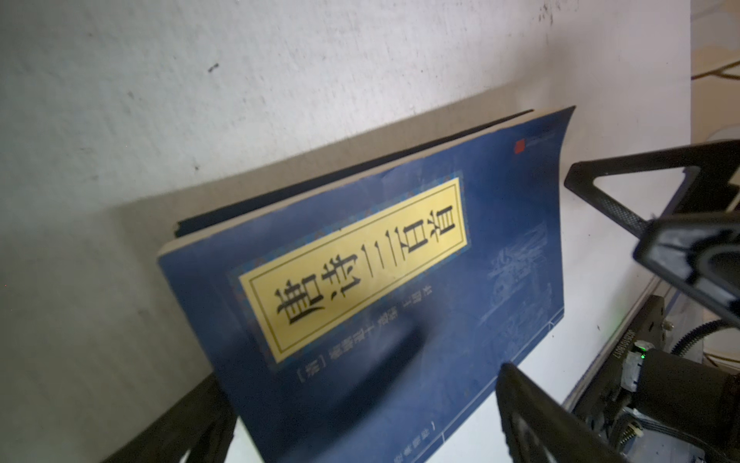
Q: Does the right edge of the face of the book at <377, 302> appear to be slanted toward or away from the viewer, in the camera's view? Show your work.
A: Normal (right, down, forward): x=0.49, y=0.14, z=-0.86
Result: away
